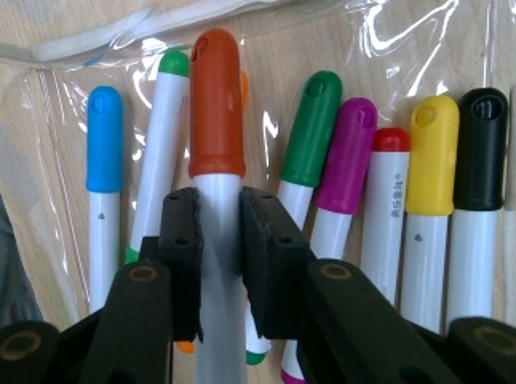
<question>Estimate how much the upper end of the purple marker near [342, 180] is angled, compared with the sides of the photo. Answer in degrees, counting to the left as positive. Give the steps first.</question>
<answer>Ends: upper [363, 98]; lower [323, 258]
Result: -14</answer>
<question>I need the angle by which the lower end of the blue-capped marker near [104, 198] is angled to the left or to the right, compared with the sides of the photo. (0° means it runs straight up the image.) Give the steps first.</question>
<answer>Ends: lower [104, 310]; upper [104, 86]
Result: 0°</answer>
